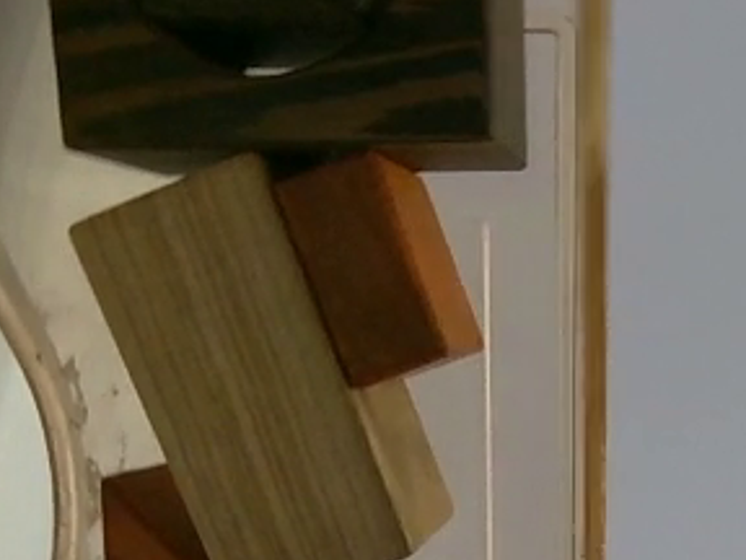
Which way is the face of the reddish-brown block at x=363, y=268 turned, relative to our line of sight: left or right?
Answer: Left
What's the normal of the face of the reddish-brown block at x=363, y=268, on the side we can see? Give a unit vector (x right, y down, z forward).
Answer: [-0.28, 0.07, -0.96]
